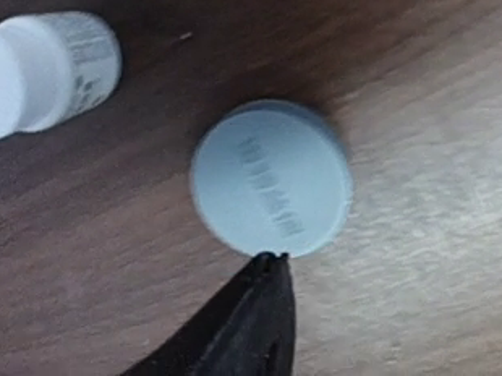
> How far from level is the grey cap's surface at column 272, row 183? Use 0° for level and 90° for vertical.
2°.
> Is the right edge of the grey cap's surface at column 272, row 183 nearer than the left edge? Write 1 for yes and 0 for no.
1
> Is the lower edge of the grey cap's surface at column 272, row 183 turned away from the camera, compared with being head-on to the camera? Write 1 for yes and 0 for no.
1
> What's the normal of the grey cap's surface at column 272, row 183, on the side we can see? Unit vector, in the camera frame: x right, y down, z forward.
x=-0.22, y=0.34, z=-0.92
